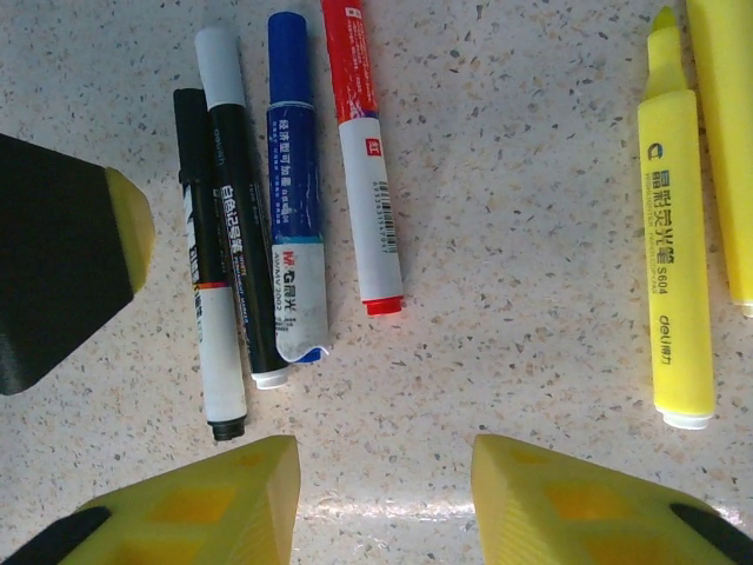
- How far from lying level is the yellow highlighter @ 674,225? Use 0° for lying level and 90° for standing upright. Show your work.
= Ends: lower 686,428; upper 660,9
Axis, upper to lower (right, down, forward): x=0.08, y=1.00, z=0.02
Up: x=-0.33, y=0.06, z=-0.94
Result: 1 deg
